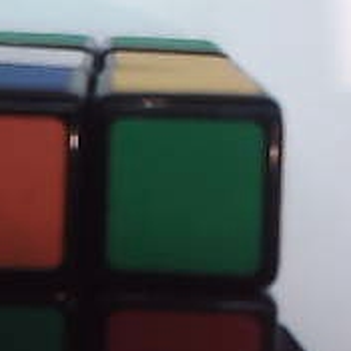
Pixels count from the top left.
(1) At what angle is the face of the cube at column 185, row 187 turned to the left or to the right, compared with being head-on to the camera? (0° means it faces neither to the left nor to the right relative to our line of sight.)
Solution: to the right by 7 degrees
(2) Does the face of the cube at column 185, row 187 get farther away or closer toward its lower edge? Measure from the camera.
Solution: farther away
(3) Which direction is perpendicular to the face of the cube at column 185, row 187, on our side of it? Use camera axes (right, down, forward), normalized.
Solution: x=0.11, y=0.20, z=-0.97
